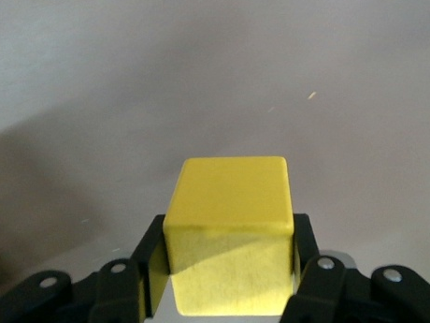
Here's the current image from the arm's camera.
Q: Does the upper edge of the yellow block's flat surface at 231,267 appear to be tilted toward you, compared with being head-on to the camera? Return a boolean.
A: true
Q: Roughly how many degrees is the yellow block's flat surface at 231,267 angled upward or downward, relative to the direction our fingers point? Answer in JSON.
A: {"direction": "down", "degrees": 13}
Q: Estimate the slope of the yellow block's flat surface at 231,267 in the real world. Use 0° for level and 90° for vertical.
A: 6°
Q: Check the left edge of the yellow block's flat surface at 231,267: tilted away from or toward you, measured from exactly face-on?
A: away
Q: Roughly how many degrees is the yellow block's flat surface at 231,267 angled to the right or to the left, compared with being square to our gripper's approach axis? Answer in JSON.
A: {"direction": "left", "degrees": 5}
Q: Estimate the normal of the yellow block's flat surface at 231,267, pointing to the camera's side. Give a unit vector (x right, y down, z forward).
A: (-0.17, 0.48, -0.86)
